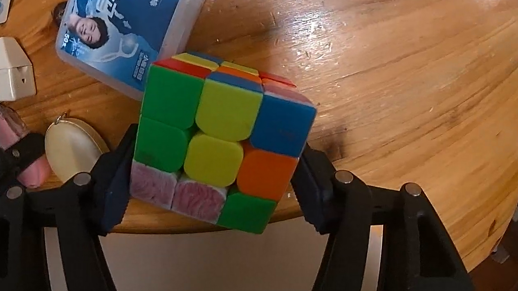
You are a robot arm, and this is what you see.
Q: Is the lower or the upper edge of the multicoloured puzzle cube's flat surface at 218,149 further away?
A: The lower edge
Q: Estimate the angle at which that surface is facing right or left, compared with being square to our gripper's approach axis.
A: Left by 6°
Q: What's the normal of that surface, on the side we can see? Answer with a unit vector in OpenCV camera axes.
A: x=0.07, y=0.42, z=-0.91
